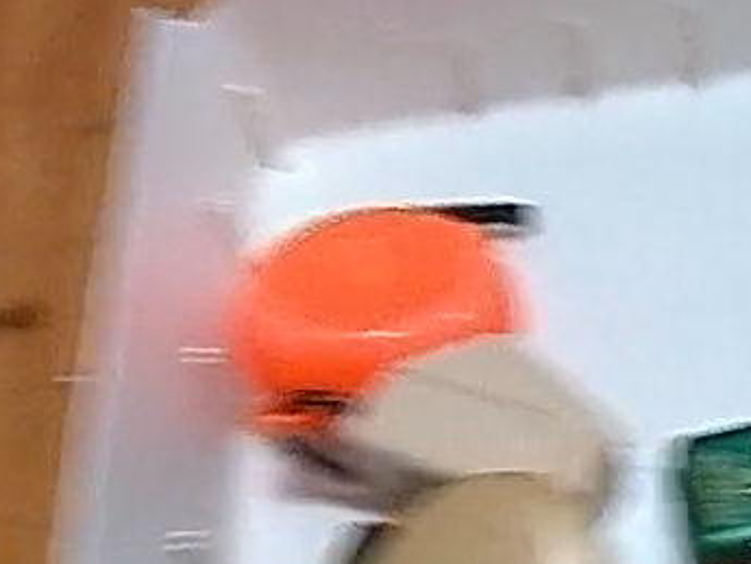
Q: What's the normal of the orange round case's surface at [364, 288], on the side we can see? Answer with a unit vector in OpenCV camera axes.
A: [-0.13, -0.79, -0.60]
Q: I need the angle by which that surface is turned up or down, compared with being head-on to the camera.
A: 52° up
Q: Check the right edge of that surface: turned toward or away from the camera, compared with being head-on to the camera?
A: Toward
